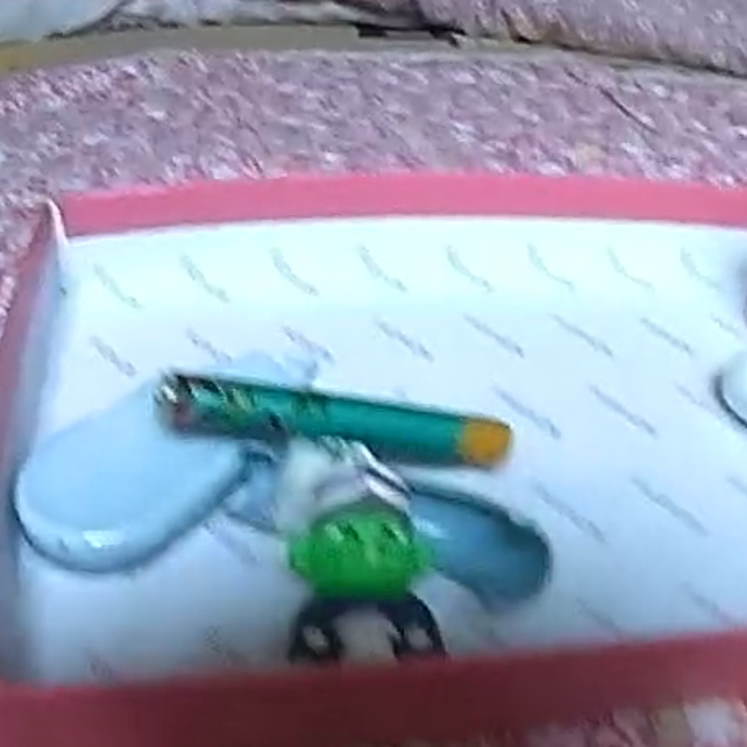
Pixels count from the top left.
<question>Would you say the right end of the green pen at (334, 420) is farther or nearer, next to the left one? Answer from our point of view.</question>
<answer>farther</answer>
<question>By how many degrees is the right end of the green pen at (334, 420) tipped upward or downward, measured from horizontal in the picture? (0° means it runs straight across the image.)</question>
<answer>down by 8°</answer>
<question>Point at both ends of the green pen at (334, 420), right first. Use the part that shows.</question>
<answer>(510, 448) and (157, 396)</answer>
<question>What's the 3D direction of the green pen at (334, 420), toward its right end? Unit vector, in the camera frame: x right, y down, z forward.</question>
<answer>x=0.95, y=0.17, z=0.27</answer>
